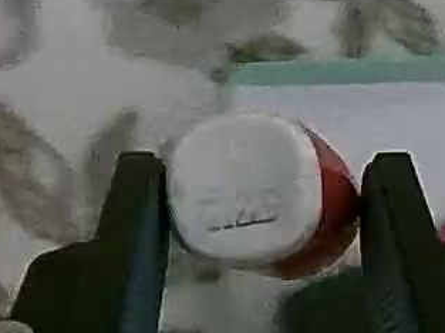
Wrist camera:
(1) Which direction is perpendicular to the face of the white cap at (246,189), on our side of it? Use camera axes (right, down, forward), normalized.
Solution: x=-0.14, y=-0.16, z=-0.98
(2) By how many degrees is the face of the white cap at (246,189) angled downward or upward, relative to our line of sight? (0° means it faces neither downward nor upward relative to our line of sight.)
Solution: 8° upward.
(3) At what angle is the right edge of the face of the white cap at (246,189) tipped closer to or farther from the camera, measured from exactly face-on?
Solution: 6° closer to the camera.
